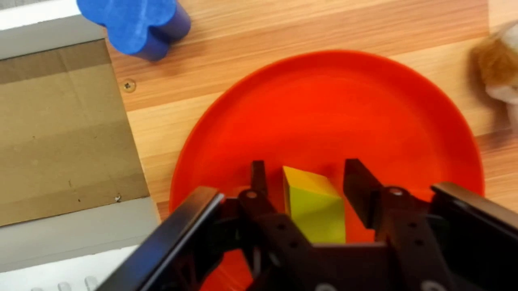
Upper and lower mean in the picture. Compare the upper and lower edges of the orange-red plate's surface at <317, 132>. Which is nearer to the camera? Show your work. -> Normal (right, down, forward): (0.01, 0.23, -0.97)
Result: the upper edge
